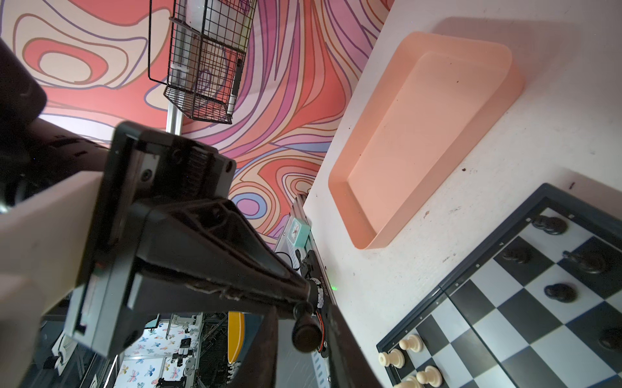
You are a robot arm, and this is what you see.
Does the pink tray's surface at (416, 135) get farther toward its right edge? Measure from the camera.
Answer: Nope.
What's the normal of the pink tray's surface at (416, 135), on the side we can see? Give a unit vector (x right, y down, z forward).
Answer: (-0.88, -0.20, -0.42)
